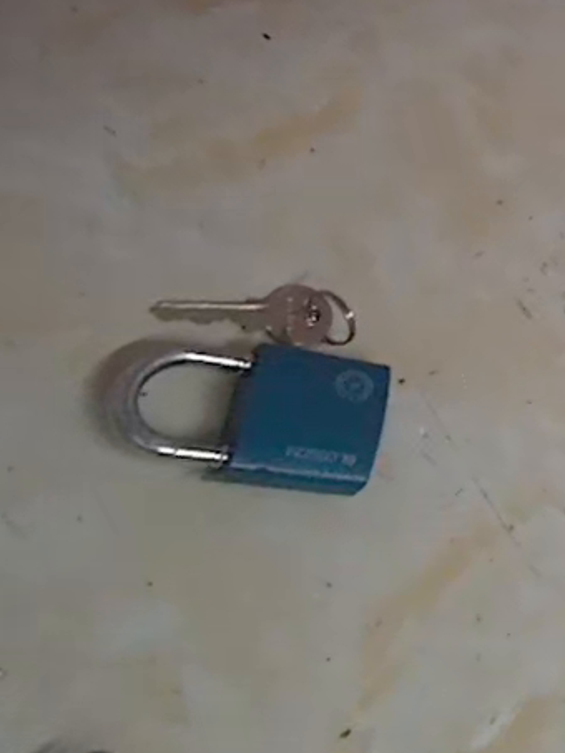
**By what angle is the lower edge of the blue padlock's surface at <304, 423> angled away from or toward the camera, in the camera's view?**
22° toward.

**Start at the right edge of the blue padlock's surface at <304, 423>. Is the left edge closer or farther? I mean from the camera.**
Closer.

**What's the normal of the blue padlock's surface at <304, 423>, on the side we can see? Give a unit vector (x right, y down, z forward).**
[0.36, -0.37, -0.86]

